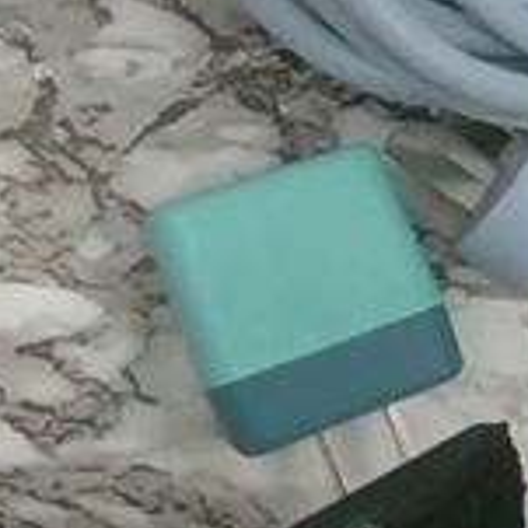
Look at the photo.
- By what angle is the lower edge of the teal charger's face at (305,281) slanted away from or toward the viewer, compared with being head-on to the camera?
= 4 degrees toward the viewer
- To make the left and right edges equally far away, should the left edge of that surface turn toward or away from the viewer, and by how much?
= turn it 5 degrees away from the viewer
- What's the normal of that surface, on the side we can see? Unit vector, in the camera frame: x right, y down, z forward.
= x=0.07, y=-0.09, z=-0.99
